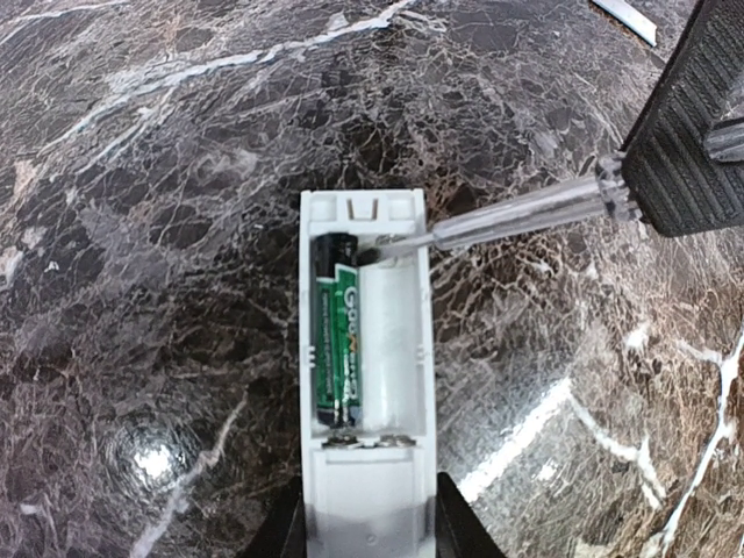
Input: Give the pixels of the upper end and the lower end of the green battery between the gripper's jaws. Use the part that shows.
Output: x=336, y=234 and x=339, y=427
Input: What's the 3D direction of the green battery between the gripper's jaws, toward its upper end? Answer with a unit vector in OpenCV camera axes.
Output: [-0.02, -0.98, 0.18]
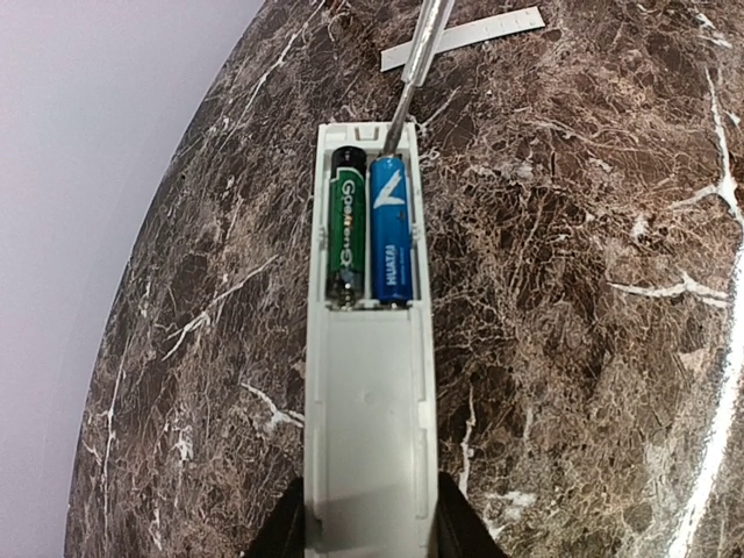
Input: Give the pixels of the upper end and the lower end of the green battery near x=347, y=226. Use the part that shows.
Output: x=348, y=146 and x=346, y=305
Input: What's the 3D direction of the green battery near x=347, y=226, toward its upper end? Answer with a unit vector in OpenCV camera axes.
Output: [-0.02, -0.92, 0.38]
